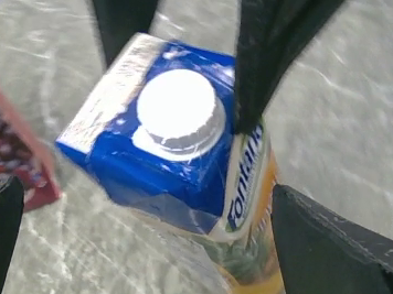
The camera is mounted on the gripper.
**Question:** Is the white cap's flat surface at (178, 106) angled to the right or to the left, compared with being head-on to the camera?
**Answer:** Left

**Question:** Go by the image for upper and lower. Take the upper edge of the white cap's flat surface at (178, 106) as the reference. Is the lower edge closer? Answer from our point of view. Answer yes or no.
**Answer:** Yes

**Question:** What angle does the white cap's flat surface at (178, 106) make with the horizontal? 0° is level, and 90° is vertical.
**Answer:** 12 degrees

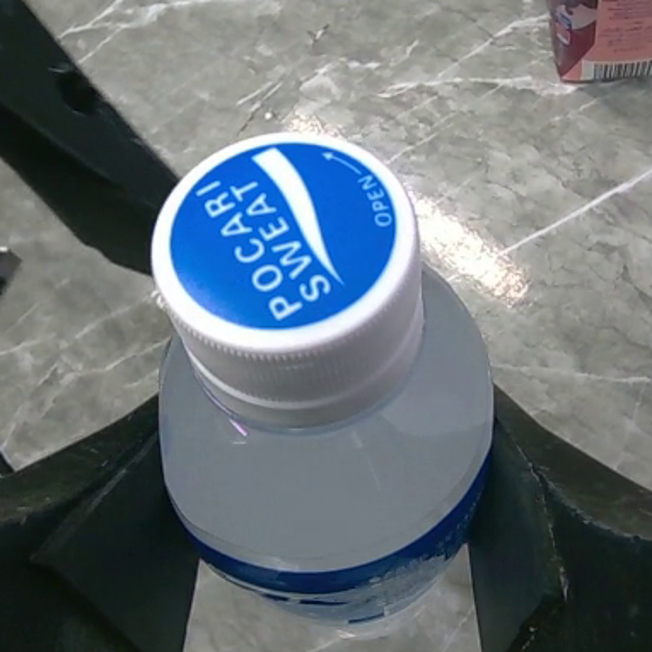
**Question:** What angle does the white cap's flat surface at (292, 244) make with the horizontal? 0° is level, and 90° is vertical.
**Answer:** 22 degrees

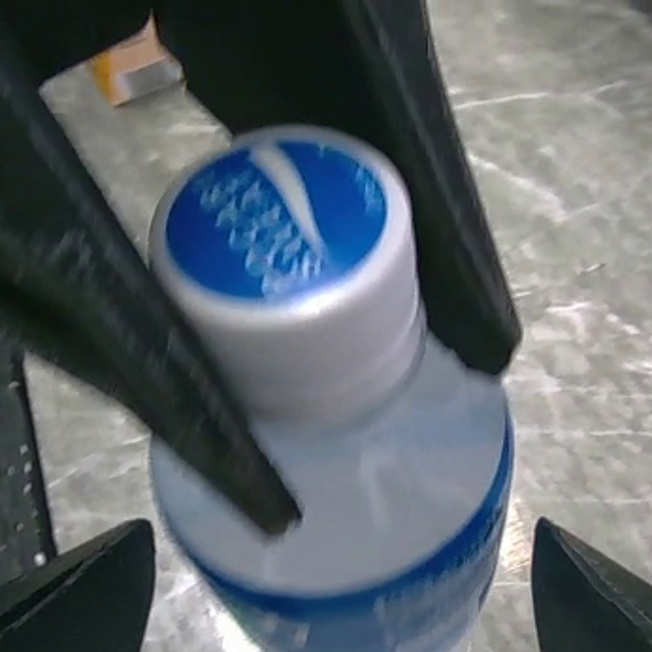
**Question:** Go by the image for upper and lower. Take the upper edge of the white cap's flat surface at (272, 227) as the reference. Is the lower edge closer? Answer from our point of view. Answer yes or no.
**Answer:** Yes

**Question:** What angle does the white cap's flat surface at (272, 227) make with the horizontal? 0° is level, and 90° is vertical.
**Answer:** 4 degrees

